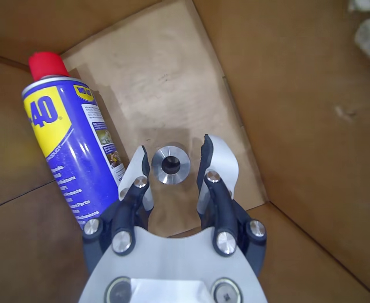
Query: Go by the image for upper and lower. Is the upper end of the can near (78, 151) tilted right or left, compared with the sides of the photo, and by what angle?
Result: Left by 22 degrees
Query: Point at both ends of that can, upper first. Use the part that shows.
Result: (50, 76) and (105, 214)
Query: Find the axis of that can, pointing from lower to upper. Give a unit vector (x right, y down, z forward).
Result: [-0.32, -0.94, -0.14]
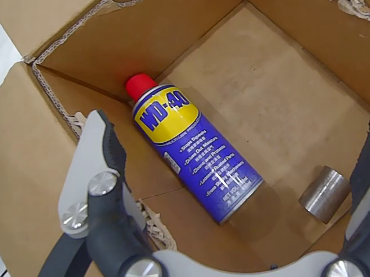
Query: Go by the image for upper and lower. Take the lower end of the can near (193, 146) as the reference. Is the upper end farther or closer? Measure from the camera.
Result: Farther
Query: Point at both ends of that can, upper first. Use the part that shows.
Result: (144, 88) and (243, 203)
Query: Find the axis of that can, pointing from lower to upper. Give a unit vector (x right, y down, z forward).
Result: [-0.62, -0.73, 0.29]
